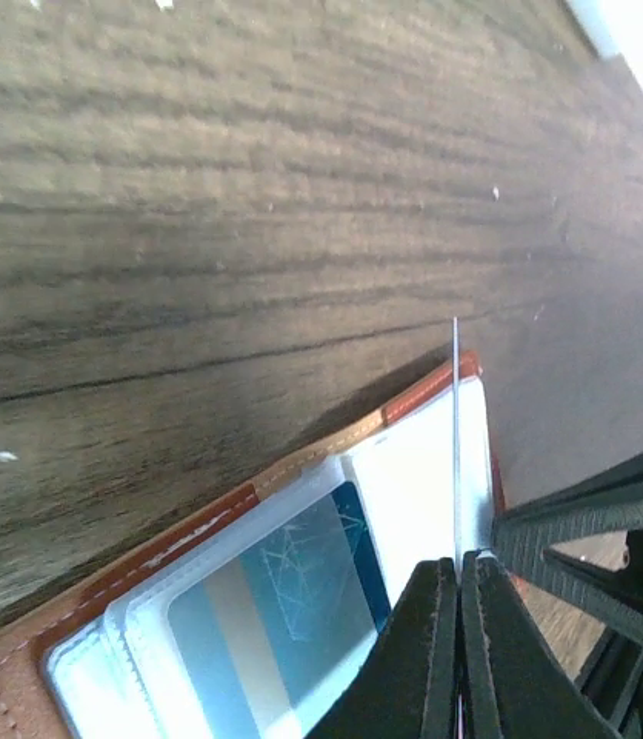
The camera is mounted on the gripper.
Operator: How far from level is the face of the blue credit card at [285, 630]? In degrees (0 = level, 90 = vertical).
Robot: 1 degree
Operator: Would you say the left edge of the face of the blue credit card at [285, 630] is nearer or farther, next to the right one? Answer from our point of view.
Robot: nearer
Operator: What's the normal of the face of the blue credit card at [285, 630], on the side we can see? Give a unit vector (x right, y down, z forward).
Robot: (0.69, -0.08, -0.72)
